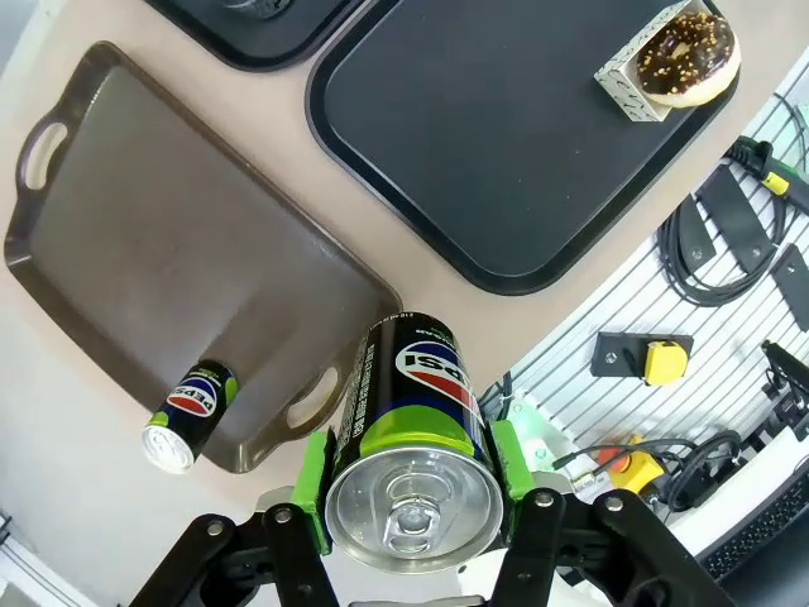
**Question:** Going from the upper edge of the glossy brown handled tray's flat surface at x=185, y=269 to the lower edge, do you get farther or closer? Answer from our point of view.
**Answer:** farther

